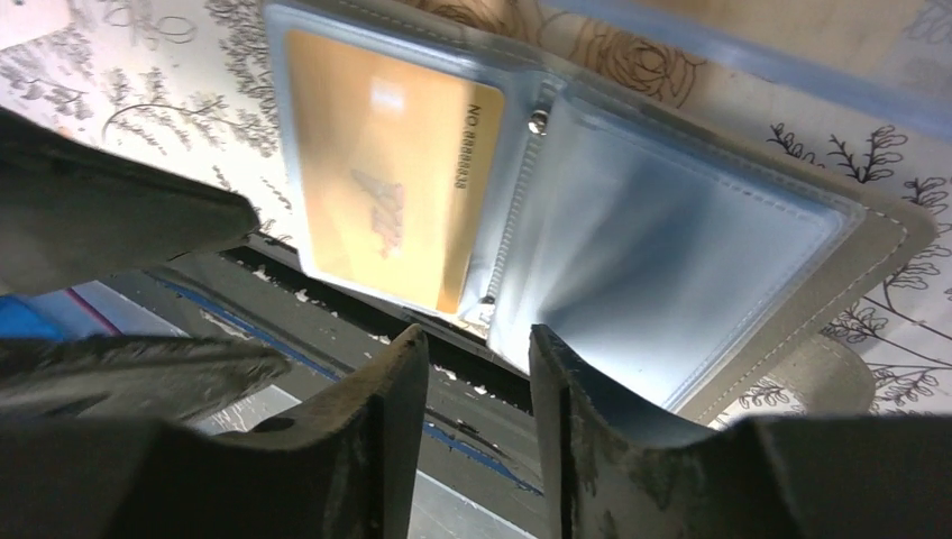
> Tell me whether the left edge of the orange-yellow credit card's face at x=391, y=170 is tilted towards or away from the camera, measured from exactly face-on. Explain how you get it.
Normal (right, down, forward): (-0.33, 0.67, -0.66)
Result: away
